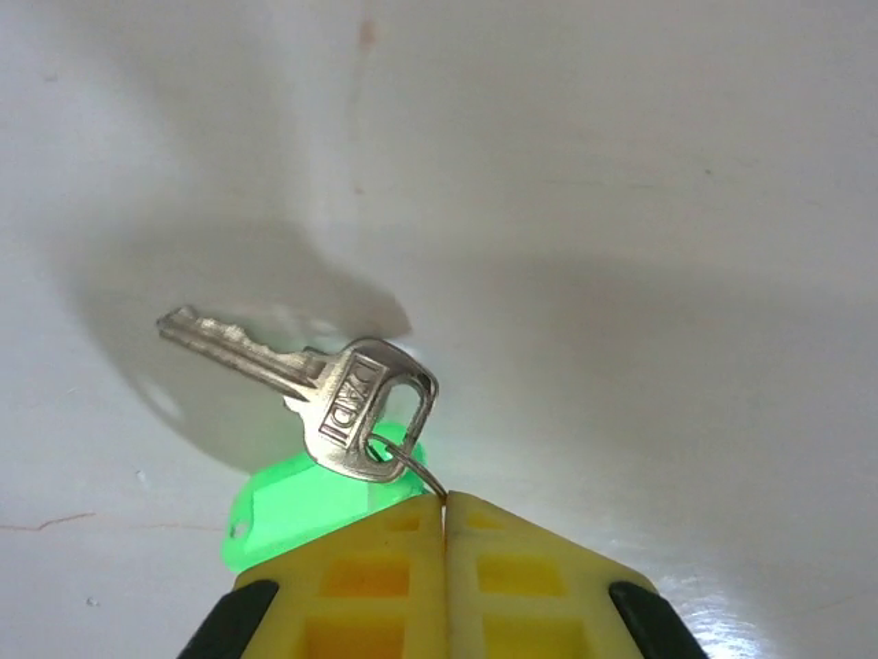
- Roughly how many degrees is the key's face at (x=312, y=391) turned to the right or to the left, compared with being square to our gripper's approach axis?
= 3° left.
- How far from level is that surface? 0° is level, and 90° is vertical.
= 26°.
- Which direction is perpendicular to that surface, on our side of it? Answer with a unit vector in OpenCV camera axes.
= (-0.05, -0.01, -1.00)
